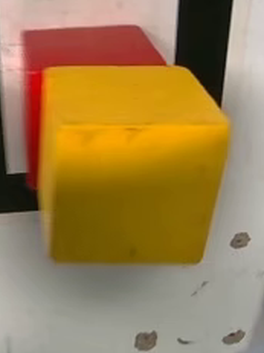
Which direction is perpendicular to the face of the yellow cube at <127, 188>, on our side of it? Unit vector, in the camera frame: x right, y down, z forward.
[0.19, 0.49, -0.85]
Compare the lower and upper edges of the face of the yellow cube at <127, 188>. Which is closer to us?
The upper edge.
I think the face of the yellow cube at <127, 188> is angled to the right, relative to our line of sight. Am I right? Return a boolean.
True
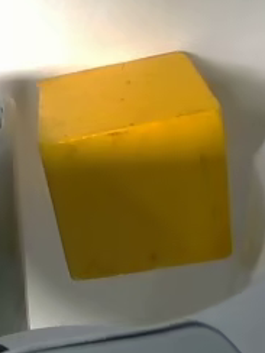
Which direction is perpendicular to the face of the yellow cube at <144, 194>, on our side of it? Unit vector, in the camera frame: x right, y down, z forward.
[0.15, 0.42, -0.90]
